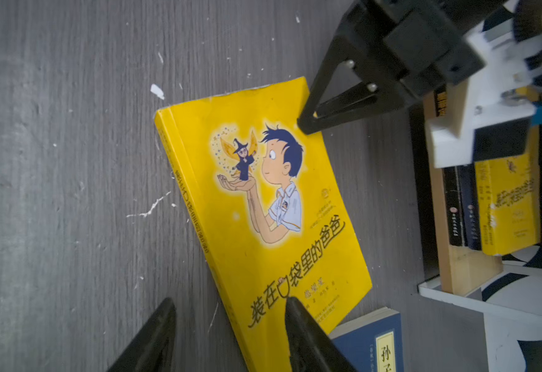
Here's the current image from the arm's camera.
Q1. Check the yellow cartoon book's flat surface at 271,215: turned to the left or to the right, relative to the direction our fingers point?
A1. right

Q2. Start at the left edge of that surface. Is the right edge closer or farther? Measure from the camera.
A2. farther

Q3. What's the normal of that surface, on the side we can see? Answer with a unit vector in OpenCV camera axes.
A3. (0.60, -0.11, -0.80)

